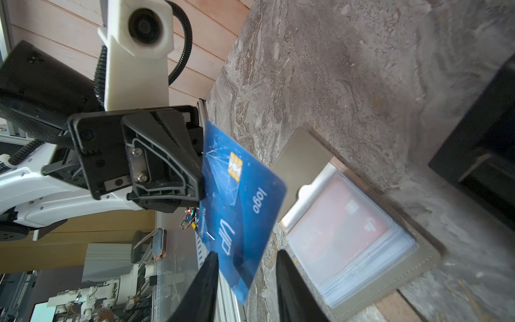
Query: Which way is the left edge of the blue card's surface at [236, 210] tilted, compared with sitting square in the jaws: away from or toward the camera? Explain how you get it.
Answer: Normal (right, down, forward): [-0.68, 0.19, -0.70]
Line between the fingertips: [1.00, 0.00, 0.07]
Result: away
